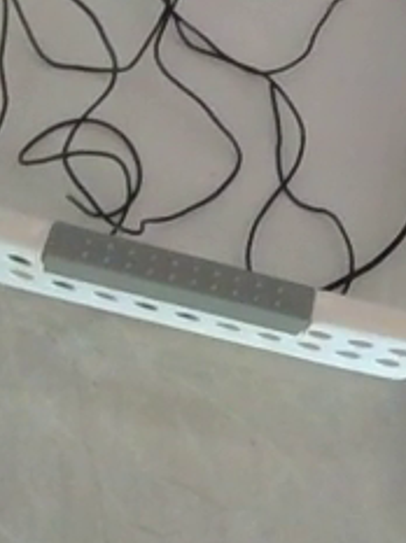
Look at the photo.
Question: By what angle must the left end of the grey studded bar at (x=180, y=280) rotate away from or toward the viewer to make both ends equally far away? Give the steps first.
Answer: Ends: left (x=45, y=243); right (x=313, y=316)
Axis, right to left (right, down, forward): [-0.96, -0.27, -0.07]
Result: Turn it away from the viewer by 3°

